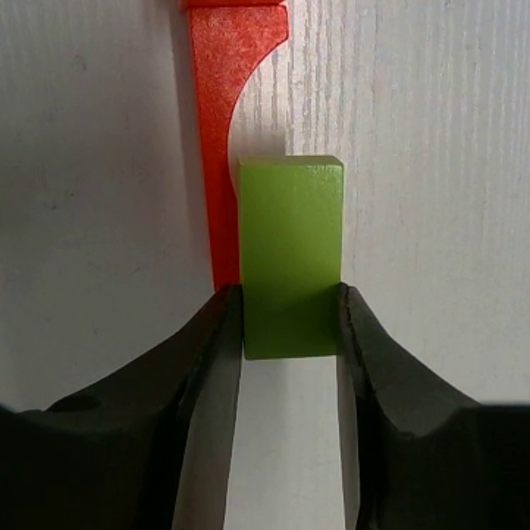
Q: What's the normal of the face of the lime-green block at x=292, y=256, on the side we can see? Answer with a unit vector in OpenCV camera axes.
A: [0.03, 0.31, -0.95]
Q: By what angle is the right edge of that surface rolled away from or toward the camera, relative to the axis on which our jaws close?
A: 7 degrees away.
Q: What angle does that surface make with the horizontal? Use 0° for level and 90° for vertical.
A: 7 degrees.
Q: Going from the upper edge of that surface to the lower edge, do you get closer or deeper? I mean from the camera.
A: Deeper.
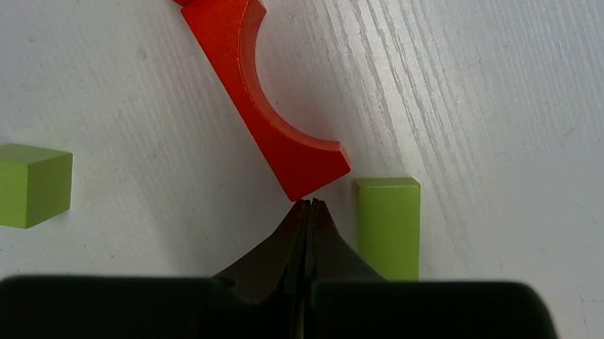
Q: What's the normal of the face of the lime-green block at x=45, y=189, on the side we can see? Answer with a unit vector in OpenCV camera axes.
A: [0.99, 0.14, -0.07]
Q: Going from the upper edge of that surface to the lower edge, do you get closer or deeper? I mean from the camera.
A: Deeper.
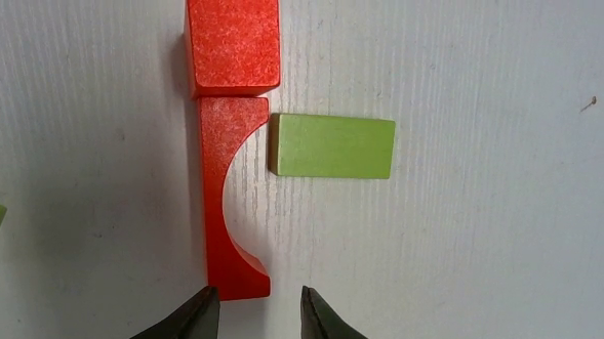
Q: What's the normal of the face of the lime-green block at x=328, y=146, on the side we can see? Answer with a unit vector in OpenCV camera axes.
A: [0.29, 0.08, -0.95]
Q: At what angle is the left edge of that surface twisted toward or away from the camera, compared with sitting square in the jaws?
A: 14 degrees toward.
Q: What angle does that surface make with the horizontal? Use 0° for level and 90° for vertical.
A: 1 degree.
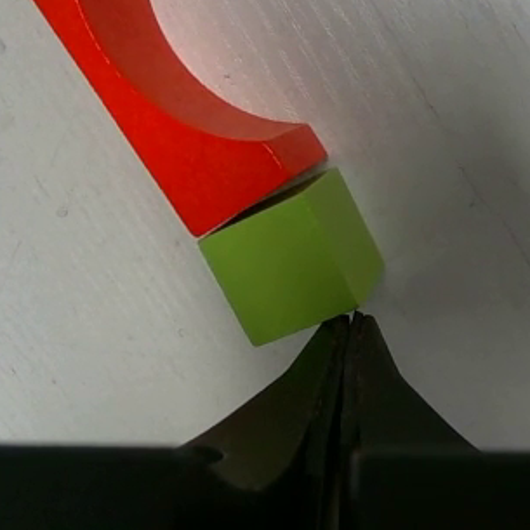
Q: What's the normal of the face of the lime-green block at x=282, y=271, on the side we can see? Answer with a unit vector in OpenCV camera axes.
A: [-0.30, 0.32, -0.90]
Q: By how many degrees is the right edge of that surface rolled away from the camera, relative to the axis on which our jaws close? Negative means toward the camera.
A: -8
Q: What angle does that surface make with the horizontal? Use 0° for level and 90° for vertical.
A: 3 degrees.
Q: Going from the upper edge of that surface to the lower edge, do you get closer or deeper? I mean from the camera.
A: Deeper.
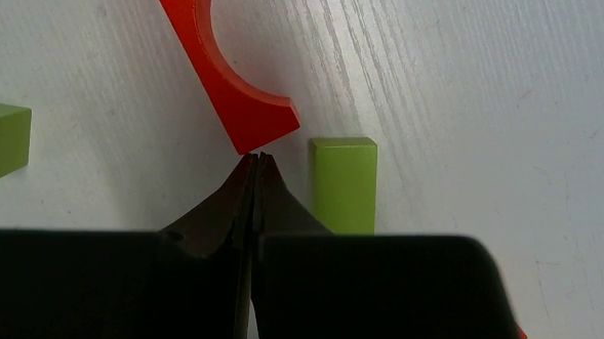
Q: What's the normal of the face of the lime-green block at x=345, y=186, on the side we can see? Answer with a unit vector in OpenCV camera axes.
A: [0.02, 0.29, -0.96]
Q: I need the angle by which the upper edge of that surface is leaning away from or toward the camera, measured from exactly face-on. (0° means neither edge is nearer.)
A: 19 degrees toward.
